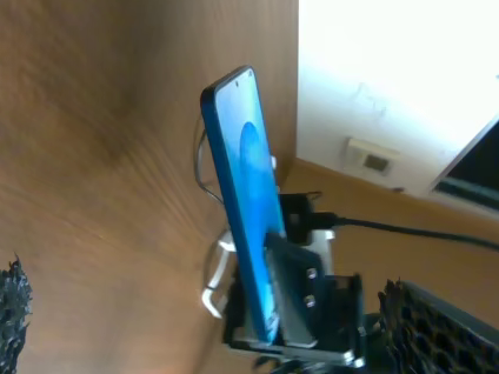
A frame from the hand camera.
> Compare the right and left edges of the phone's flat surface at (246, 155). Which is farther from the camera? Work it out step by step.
Normal (right, down, forward): [0.94, -0.05, -0.35]
Result: right
